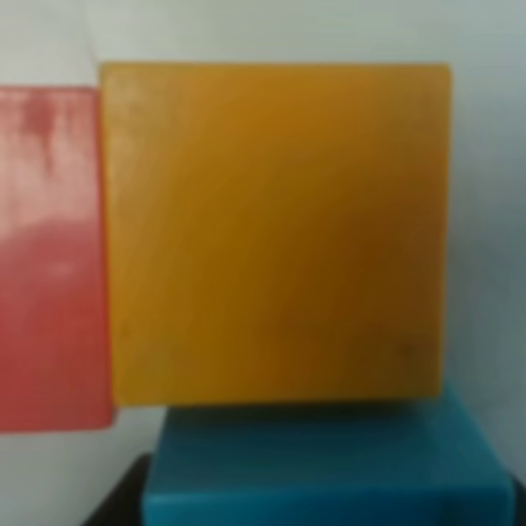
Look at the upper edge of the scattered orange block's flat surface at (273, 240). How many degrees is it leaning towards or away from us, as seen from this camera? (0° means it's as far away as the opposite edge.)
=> Towards by 7 degrees
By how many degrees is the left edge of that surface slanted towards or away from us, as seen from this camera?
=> Towards by 6 degrees
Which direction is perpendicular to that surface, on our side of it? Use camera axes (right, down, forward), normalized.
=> (0.09, 0.14, -0.99)
